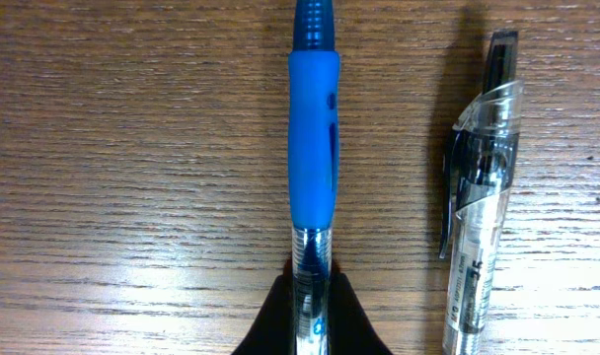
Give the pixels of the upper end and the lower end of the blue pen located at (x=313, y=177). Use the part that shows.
(x=315, y=0) and (x=311, y=354)

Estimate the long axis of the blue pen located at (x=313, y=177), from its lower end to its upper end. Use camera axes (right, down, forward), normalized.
[0.00, -0.96, -0.29]

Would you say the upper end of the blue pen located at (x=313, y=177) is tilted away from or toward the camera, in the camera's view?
toward the camera

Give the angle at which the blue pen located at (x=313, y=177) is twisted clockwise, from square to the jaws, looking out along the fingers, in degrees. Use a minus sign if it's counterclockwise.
0

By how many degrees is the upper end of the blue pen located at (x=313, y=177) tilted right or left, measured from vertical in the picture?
right by 1°

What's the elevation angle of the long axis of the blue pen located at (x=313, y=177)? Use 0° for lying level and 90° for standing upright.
4°

